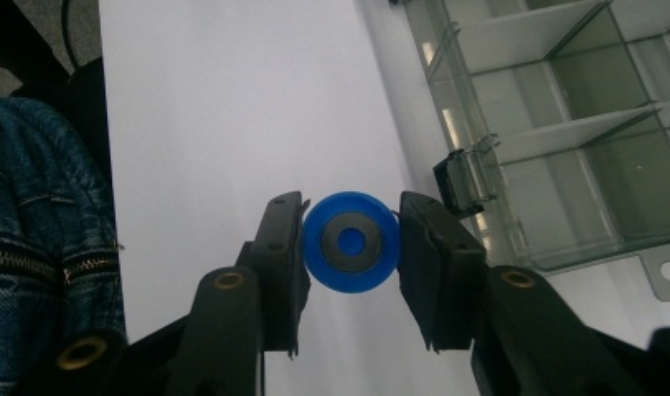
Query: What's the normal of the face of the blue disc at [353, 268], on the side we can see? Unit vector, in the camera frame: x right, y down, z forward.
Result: x=0.13, y=0.04, z=-0.99
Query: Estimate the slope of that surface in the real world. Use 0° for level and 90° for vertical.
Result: 15°
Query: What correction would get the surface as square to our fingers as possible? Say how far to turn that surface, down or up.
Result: turn it down by 15°
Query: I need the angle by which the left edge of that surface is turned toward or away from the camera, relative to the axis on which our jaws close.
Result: toward by 5°
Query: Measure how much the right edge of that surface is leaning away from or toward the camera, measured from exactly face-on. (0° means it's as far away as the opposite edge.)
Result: away by 11°
